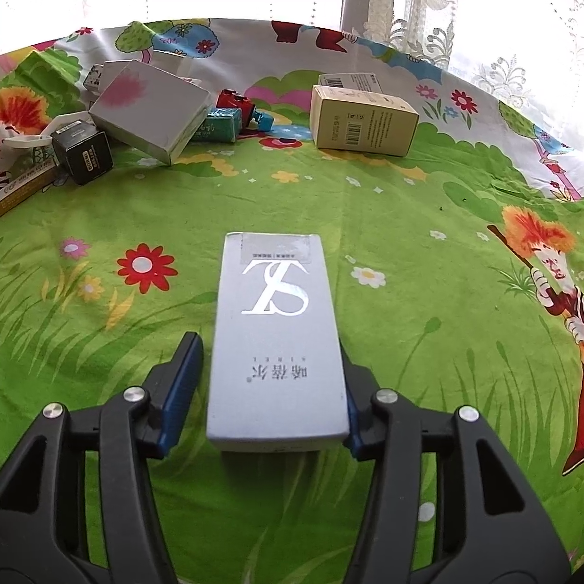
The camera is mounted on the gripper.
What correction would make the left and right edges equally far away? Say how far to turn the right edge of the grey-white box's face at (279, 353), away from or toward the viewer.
turn it 4° toward the viewer
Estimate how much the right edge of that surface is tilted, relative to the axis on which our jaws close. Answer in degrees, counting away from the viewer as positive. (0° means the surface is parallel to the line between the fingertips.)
1
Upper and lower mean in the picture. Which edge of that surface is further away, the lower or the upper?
the upper edge
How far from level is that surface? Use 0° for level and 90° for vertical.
1°
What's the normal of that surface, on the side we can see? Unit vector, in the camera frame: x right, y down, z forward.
[0.10, -0.58, -0.81]
